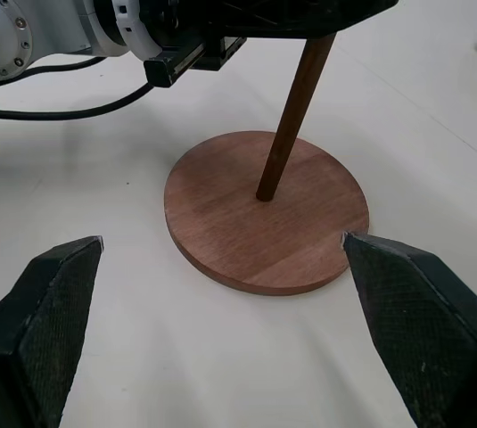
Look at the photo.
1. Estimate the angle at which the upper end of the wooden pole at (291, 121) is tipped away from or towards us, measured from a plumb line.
0 degrees.
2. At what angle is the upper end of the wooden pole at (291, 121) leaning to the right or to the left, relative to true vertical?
Right by 3 degrees.
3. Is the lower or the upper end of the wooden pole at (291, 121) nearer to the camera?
Upper.
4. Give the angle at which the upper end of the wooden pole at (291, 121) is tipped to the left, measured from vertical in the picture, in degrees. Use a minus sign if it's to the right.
-20
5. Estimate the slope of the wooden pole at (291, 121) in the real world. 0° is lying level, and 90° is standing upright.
87 degrees.
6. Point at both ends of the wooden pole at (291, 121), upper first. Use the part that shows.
(323, 30) and (262, 201)
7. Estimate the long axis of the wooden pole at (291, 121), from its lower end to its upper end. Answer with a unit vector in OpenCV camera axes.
(0.17, -0.60, -0.78)
